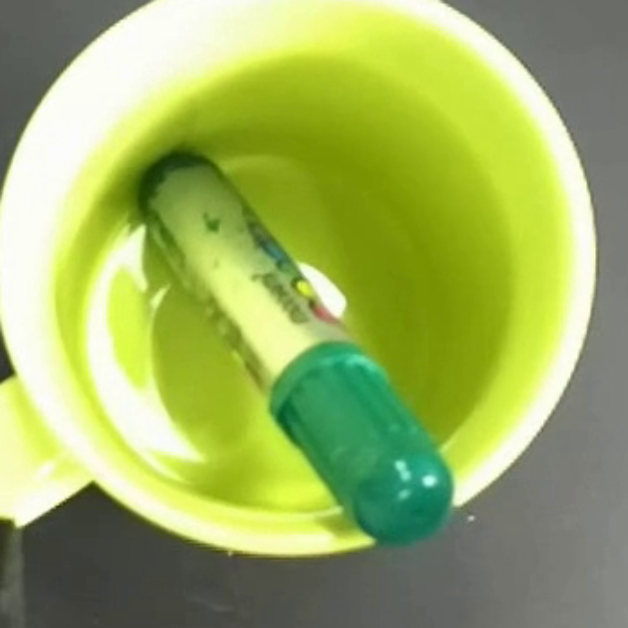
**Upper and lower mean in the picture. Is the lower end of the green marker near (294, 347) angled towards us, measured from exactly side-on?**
yep

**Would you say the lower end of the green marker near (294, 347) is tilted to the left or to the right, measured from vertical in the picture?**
right

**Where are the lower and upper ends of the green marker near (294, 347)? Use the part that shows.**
(432, 534) and (157, 162)

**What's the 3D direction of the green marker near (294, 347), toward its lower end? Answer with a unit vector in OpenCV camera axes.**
(0.36, 0.46, -0.81)

